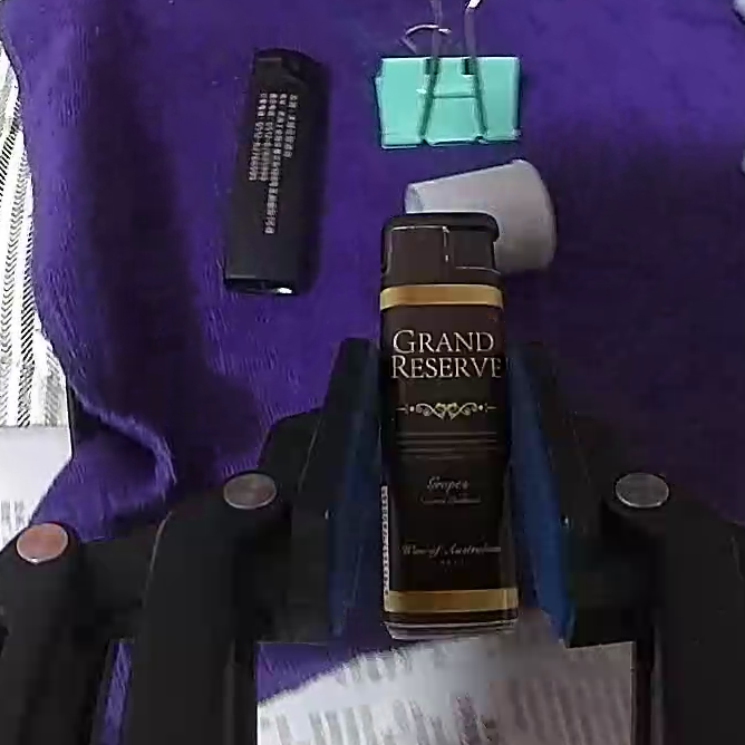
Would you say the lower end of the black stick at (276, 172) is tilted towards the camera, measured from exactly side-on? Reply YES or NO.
YES
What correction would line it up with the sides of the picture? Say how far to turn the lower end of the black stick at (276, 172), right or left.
Turn it 7° right.
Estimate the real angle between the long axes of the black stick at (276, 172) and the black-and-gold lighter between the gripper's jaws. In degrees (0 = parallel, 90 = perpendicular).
4°.
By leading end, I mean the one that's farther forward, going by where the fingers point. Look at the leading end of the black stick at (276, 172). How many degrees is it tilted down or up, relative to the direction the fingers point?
42° up.
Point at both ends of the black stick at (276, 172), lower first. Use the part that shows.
(263, 294) and (293, 50)
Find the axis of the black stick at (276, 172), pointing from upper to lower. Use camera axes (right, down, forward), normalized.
[-0.01, 0.96, -0.29]
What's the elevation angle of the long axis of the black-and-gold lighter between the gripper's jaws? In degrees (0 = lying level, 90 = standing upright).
4°.
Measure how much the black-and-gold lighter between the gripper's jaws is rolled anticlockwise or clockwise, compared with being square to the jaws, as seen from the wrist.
1° anticlockwise.
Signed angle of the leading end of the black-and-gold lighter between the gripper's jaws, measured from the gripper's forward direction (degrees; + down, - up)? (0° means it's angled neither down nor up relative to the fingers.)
-46
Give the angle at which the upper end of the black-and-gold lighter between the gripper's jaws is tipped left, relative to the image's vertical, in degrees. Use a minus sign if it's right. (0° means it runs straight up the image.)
1
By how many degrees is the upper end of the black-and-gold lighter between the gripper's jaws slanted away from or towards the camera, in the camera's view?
10° away.
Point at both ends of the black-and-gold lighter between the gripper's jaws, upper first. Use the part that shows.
(440, 205) and (447, 637)
